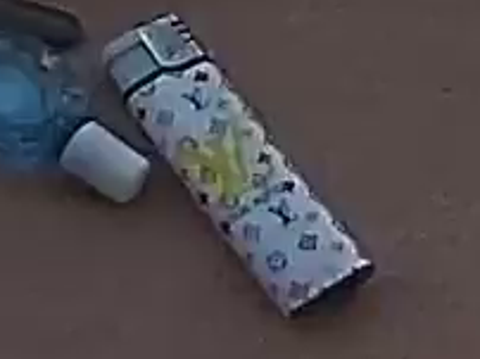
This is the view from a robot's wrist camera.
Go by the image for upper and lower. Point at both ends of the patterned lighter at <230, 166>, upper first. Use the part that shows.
<129, 28> and <335, 300>
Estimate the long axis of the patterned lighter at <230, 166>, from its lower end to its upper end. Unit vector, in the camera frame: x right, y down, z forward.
(-0.54, -0.77, 0.34)
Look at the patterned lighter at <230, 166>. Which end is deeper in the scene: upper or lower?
the upper end
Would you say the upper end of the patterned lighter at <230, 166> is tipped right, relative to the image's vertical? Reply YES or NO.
NO
